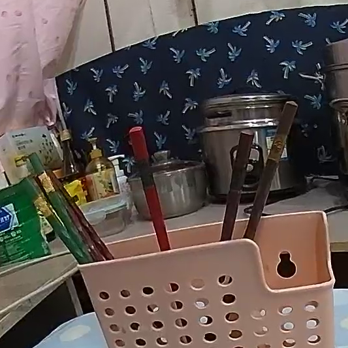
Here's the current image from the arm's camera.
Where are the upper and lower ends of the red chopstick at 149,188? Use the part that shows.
134,126 and 166,251
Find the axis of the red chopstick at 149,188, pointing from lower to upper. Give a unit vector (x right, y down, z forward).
x=-0.20, y=-0.92, z=-0.34
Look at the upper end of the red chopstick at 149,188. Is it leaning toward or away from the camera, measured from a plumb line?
Toward the camera.
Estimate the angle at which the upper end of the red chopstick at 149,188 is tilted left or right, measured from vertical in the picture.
Left by 14 degrees.
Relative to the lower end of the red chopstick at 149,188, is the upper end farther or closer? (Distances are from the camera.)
Closer.
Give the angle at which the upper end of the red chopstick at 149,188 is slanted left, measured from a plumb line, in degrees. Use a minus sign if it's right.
1
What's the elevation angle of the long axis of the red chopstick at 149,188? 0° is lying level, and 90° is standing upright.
75 degrees.
